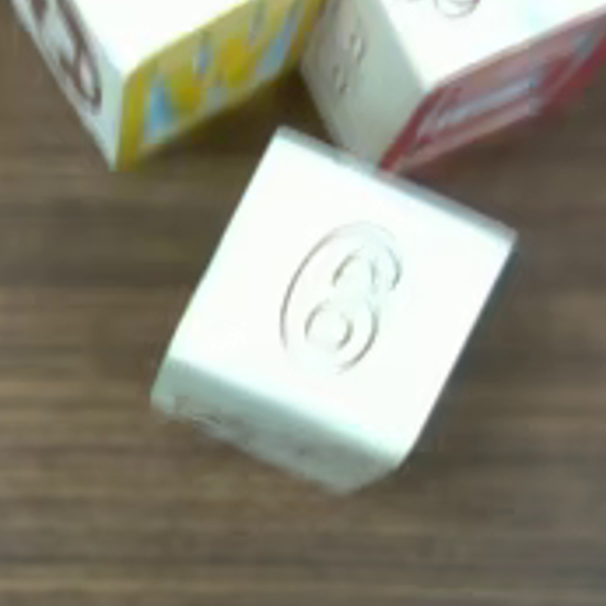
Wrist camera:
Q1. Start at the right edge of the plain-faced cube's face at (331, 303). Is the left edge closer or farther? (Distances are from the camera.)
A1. closer

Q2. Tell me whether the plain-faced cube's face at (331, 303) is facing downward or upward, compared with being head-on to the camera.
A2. upward

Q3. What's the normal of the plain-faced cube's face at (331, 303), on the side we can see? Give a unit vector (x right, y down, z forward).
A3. x=0.18, y=-0.26, z=-0.95

